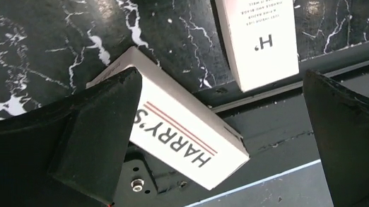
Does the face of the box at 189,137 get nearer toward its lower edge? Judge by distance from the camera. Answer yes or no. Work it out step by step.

Normal (right, down, forward): (0.13, 0.58, -0.80)
Result: No

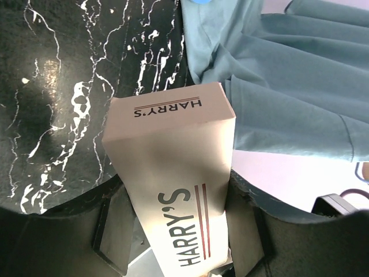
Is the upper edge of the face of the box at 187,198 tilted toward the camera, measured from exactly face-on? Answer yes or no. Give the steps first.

Normal (right, down, forward): (0.12, 0.63, -0.77)
Result: Yes

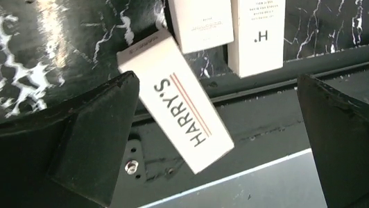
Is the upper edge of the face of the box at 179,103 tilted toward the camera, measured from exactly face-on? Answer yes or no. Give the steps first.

Normal (right, down, forward): (0.27, 0.48, -0.83)
Result: Yes

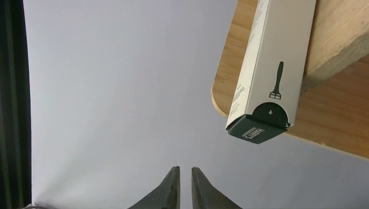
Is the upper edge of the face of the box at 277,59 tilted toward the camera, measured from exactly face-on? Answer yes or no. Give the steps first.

Normal (right, down, forward): (-0.08, -0.35, -0.93)
Result: No

